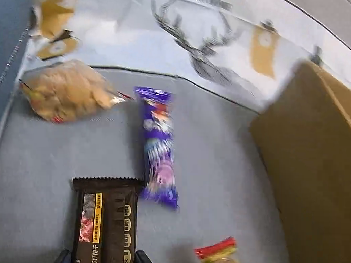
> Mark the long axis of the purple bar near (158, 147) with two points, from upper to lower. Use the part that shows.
(154, 85) and (159, 210)
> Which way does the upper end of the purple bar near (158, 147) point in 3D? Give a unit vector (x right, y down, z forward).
[-0.07, -0.79, 0.61]
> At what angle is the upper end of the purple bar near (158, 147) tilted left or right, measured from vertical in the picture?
3° left
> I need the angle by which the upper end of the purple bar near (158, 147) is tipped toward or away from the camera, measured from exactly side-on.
36° away
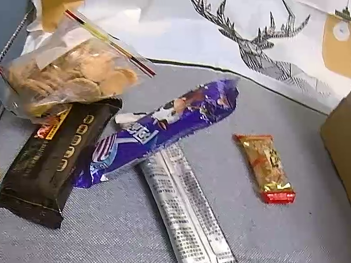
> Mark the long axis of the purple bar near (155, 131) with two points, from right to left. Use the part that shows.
(241, 87) and (72, 182)
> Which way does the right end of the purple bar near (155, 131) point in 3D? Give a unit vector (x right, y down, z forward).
[0.84, -0.47, -0.27]
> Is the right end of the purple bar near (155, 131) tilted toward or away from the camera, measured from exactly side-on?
toward
